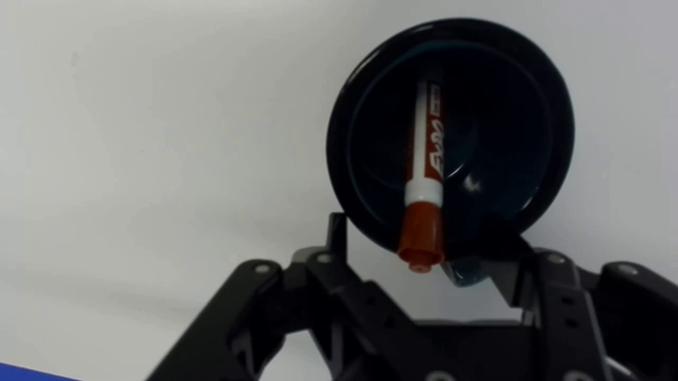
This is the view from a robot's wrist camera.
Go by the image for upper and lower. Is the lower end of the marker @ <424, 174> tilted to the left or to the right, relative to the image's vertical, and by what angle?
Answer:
Left by 2°
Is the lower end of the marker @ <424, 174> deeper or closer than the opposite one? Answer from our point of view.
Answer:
Closer
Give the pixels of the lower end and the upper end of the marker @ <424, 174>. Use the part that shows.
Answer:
<420, 272> and <428, 72>
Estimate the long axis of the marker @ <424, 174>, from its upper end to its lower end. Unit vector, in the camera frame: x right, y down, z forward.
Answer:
[-0.15, 0.85, -0.51]
